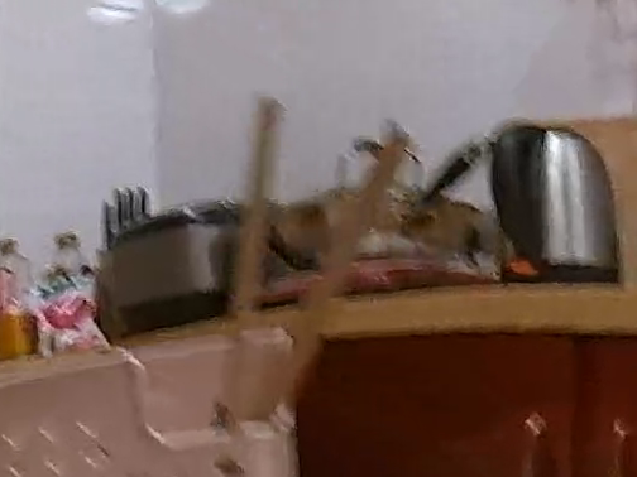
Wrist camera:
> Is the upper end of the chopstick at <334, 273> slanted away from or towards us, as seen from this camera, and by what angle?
4 degrees towards us
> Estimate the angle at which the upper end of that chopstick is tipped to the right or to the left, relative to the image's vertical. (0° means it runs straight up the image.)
24 degrees to the right
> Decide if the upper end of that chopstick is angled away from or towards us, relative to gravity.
towards us
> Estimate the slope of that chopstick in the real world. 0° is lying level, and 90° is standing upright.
63 degrees
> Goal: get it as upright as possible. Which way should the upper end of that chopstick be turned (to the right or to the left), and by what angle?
turn it 25 degrees to the left
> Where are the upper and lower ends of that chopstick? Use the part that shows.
<400, 132> and <275, 418>
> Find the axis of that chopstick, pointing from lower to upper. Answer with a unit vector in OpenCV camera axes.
(0.36, -0.93, -0.04)
